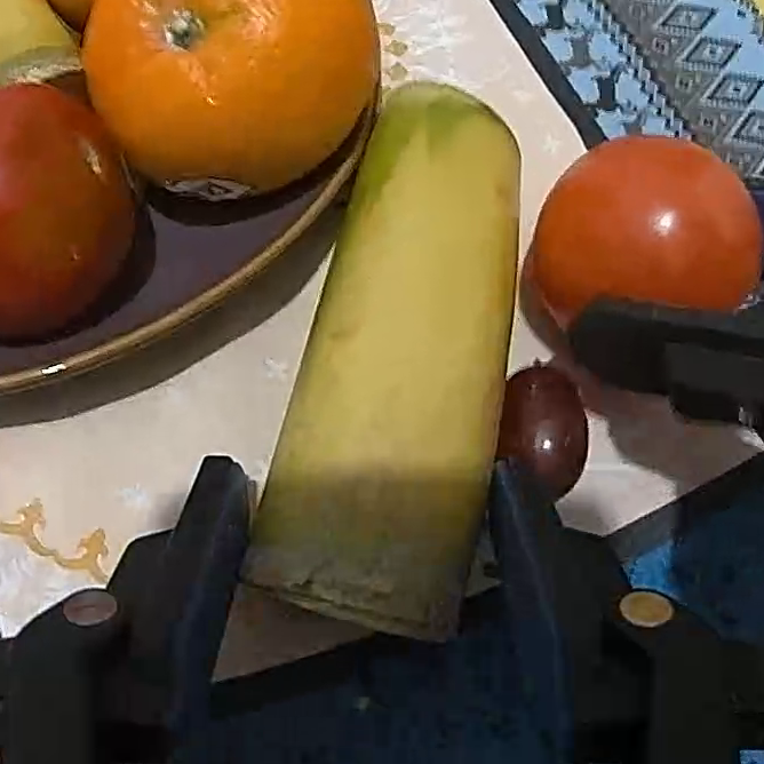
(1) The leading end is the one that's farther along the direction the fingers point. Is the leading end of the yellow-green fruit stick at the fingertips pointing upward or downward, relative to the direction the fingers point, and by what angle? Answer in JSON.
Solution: {"direction": "up", "degrees": 41}
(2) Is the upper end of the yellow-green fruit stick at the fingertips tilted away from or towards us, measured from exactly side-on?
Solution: Away
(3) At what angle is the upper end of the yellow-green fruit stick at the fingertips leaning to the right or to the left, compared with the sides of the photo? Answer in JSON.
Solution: {"direction": "right", "degrees": 12}
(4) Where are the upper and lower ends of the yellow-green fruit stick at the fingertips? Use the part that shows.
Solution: (457,86) and (341,626)
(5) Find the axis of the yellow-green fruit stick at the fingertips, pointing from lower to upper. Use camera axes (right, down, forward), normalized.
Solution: [0.20, -0.88, 0.44]
